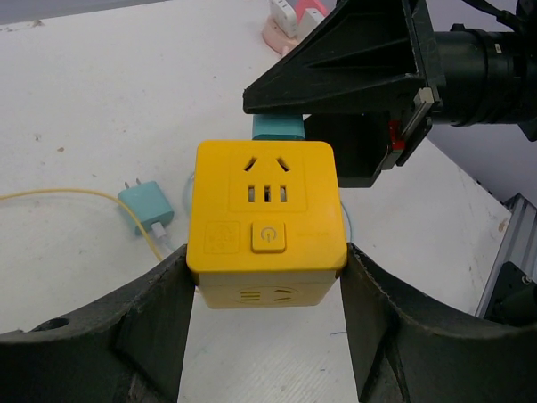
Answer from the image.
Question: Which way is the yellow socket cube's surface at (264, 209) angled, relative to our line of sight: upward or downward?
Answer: Upward

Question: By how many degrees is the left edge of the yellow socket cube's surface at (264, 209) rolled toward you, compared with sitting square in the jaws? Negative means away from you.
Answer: 5

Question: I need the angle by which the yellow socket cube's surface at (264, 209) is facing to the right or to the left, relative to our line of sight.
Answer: 2° to the right

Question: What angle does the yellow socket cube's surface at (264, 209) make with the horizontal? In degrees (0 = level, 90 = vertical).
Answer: 19°

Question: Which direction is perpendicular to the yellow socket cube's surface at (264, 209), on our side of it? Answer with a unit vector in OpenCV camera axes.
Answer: [0.04, -0.42, -0.91]

